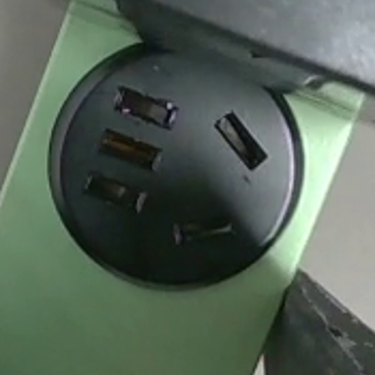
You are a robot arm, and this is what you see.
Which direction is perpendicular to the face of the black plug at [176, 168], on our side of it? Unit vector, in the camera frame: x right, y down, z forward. [0.08, 0.14, -0.99]
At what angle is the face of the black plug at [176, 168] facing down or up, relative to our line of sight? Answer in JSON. {"direction": "down", "degrees": 7}
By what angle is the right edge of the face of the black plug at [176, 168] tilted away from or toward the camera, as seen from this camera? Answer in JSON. {"direction": "away", "degrees": 4}
